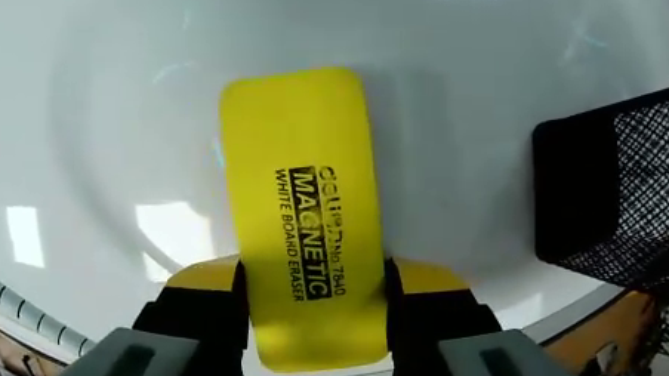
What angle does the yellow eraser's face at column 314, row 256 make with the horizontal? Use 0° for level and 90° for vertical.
5°
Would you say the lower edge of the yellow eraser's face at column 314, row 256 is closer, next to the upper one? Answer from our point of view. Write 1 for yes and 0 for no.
0
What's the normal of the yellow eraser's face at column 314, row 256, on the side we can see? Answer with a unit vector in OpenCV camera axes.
(0.11, 0.12, -0.99)
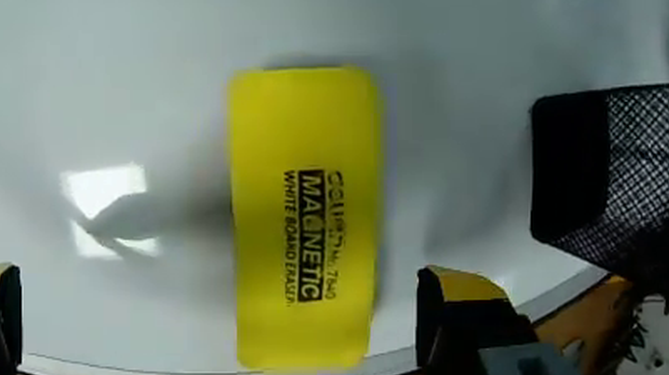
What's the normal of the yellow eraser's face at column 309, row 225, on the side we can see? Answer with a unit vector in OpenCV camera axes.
(0.19, 0.15, -0.97)
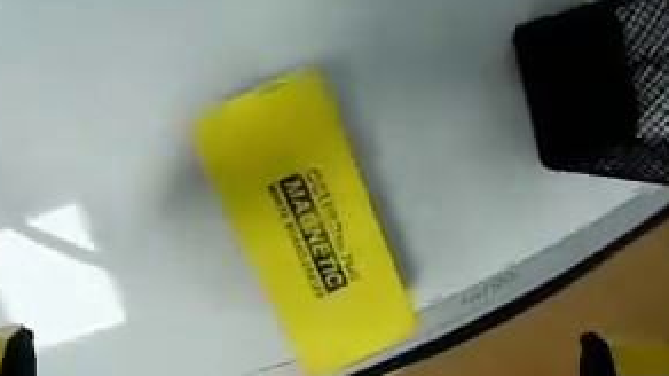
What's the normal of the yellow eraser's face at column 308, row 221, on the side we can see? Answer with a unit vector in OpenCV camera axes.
(0.19, 0.15, -0.97)
